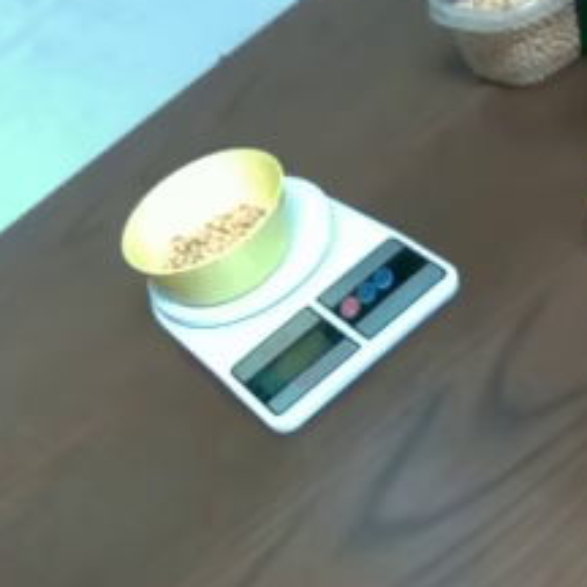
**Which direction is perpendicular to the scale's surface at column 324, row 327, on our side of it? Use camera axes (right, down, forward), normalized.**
(-0.31, -0.65, -0.69)

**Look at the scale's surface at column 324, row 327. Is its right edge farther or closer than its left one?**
Closer.

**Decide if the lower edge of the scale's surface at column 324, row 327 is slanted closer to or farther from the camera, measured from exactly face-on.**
Closer.

